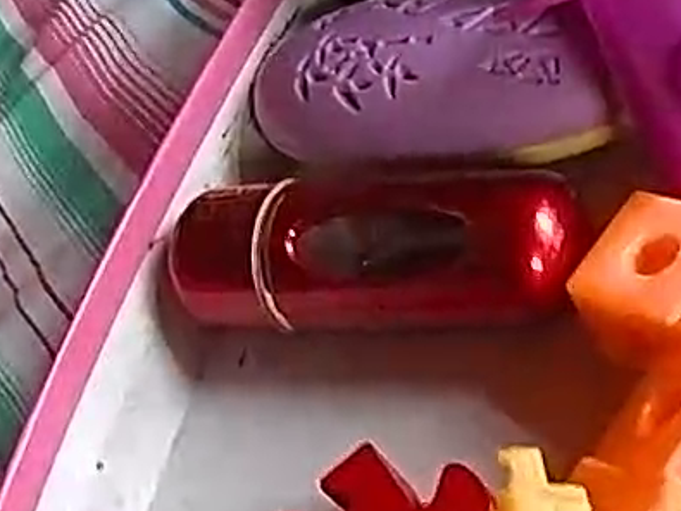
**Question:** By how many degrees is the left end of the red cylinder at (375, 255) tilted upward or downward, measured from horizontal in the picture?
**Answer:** down by 2°

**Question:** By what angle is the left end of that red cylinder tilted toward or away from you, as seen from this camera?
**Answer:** away by 26°

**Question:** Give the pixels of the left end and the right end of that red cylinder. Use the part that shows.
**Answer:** (161, 262) and (590, 250)

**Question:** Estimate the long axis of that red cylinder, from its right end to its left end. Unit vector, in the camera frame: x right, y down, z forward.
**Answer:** [-0.90, 0.02, 0.44]

